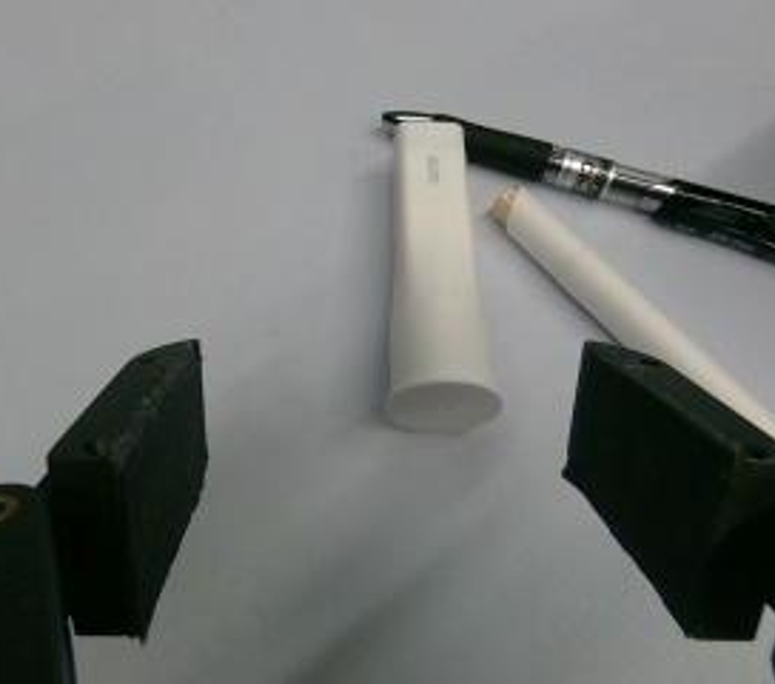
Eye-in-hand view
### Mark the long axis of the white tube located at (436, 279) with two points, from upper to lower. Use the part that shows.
(432, 121) and (439, 432)

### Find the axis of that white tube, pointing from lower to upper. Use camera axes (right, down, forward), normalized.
[0.03, -0.84, 0.54]

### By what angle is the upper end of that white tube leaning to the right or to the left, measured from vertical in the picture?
To the left by 1 degree

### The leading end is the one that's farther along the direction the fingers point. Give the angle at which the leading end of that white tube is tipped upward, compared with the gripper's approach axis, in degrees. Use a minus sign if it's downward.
39

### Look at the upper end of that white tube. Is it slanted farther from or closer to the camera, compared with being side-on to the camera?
Farther from the camera

